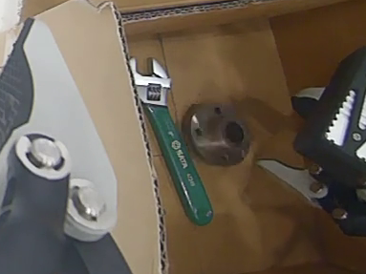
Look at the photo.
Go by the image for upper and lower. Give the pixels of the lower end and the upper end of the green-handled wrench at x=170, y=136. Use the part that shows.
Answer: x=201, y=224 and x=139, y=56
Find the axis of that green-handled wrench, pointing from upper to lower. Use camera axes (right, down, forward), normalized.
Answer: x=0.26, y=0.95, z=0.19
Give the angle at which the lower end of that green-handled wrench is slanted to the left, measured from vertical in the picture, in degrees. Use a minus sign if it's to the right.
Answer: -20
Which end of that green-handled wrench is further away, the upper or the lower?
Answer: The lower end.
